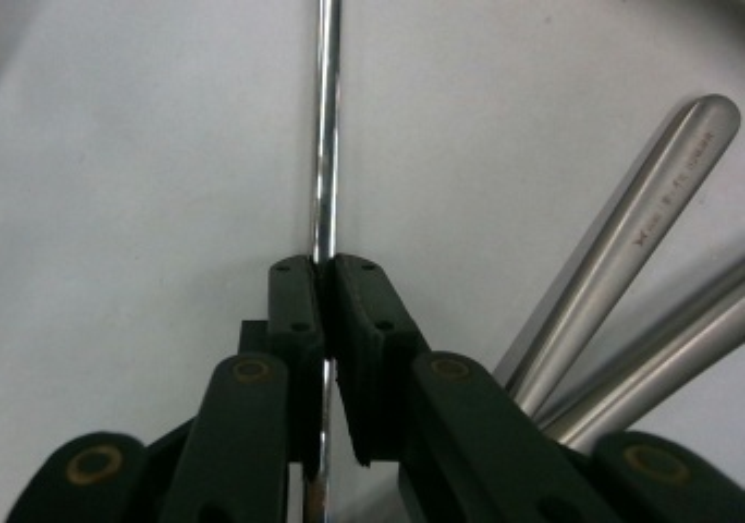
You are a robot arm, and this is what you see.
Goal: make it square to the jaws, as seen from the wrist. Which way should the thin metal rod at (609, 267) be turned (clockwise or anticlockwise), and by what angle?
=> turn it 31 degrees anticlockwise
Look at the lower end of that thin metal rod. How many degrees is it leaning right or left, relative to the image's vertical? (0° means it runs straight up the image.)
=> 33 degrees left
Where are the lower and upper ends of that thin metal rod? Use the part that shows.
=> (518, 407) and (722, 98)
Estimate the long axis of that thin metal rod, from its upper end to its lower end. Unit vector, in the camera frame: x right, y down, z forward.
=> [-0.52, 0.86, -0.02]
